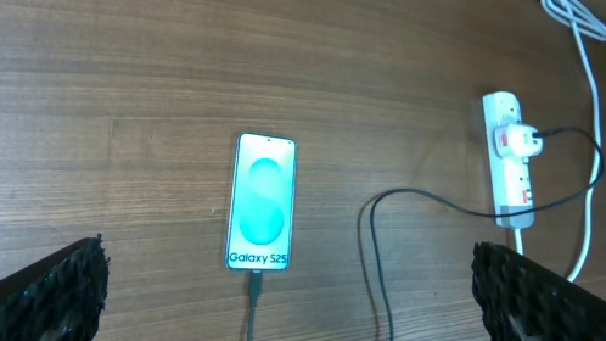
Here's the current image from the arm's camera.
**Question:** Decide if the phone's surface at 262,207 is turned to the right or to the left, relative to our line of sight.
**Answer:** Right.

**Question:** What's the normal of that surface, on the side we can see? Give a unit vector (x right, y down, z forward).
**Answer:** (0.40, -0.10, -0.91)

